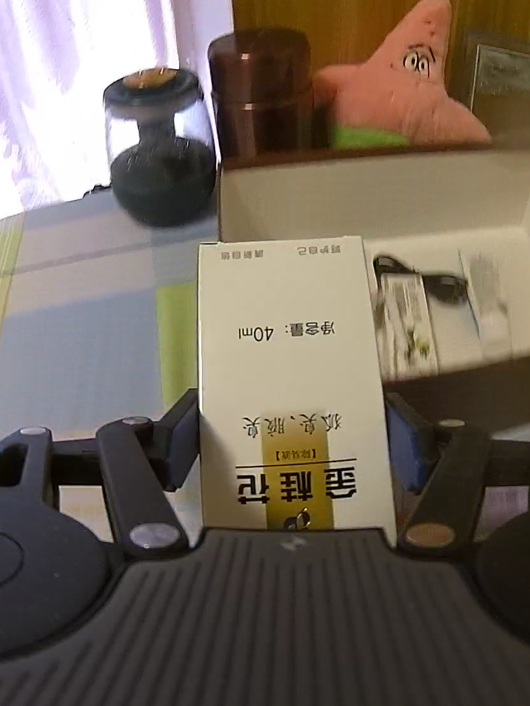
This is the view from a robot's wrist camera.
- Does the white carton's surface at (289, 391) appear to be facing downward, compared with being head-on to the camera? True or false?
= false
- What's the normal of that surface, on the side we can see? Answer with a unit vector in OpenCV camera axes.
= (-0.05, -0.28, -0.96)
